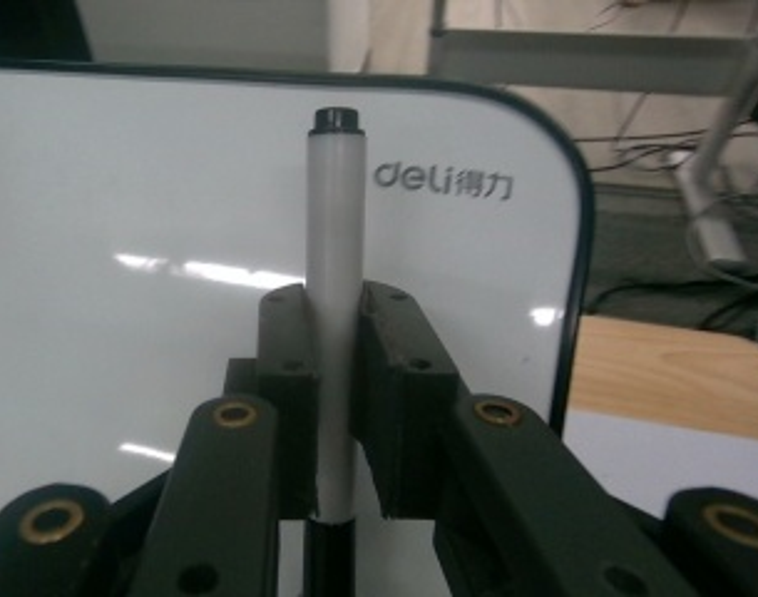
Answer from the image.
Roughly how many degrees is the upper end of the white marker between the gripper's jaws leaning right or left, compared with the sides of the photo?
0 degrees

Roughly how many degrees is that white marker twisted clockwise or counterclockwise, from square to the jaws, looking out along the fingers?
1 degree counterclockwise

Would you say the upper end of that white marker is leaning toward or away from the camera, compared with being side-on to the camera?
toward the camera

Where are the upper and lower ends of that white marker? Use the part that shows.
(337, 107) and (335, 524)

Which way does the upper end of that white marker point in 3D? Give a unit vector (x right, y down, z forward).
[0.02, -0.99, -0.16]

